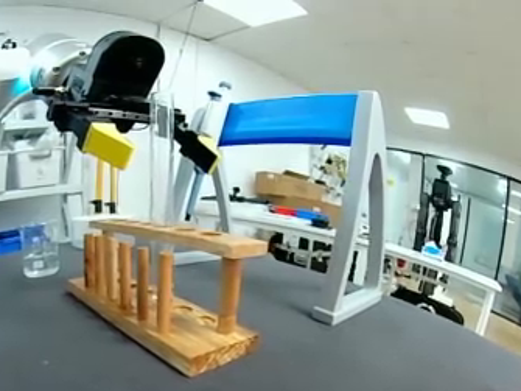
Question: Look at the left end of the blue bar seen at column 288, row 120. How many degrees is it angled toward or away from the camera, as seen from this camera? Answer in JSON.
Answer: {"direction": "away", "degrees": 35}

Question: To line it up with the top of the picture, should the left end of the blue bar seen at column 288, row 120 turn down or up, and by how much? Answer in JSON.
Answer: {"turn": "up", "degrees": 3}

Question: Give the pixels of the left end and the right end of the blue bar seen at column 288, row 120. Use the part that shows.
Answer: column 216, row 128 and column 361, row 120

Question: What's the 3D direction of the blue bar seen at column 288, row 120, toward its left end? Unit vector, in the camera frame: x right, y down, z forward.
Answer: (-0.78, -0.04, 0.62)

